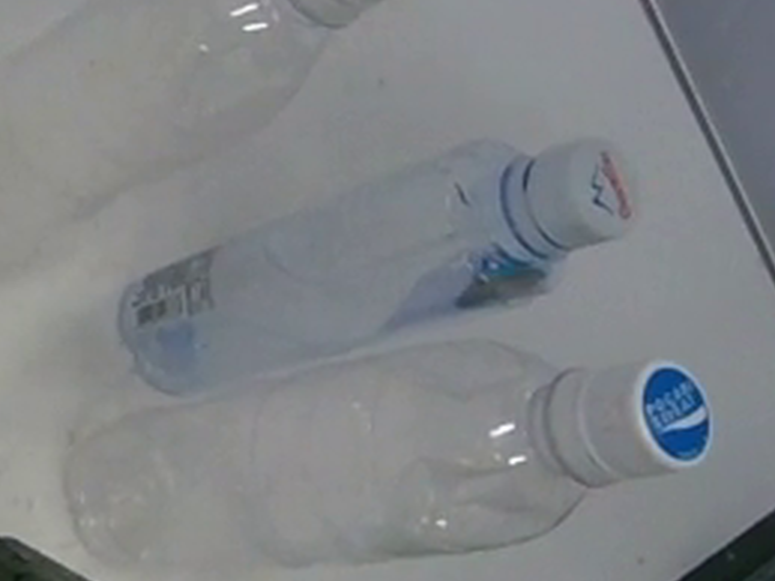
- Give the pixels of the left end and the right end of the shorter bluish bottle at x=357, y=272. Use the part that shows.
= x=128, y=354 and x=629, y=174
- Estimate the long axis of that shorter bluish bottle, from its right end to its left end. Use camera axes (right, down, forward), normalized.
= (-0.77, 0.28, 0.57)
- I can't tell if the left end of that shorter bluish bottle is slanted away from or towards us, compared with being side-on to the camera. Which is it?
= away
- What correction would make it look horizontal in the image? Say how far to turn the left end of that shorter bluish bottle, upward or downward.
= turn it 20 degrees up
